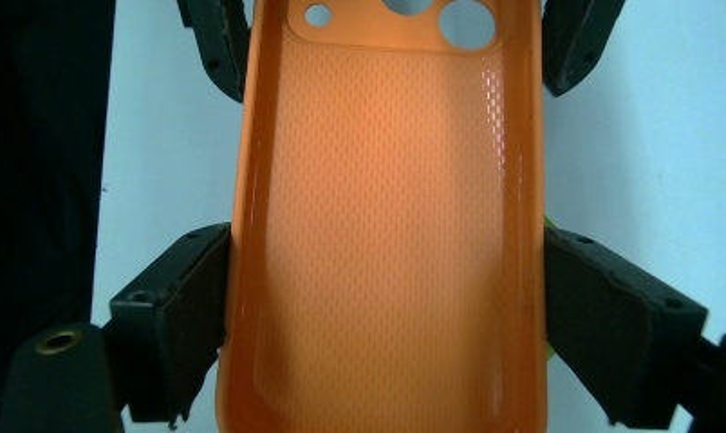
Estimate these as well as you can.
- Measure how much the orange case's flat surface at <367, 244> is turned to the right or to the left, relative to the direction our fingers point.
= 1 degree right
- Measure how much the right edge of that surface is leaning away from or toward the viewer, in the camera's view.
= 5 degrees away
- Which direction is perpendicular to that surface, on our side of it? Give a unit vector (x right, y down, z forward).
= [0.07, -0.16, -0.98]
